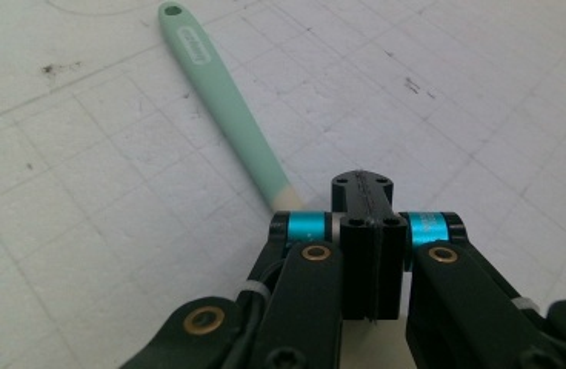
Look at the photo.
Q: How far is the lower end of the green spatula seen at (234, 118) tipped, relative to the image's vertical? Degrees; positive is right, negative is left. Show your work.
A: Ends: lower (291, 214); upper (164, 2)
Result: 31
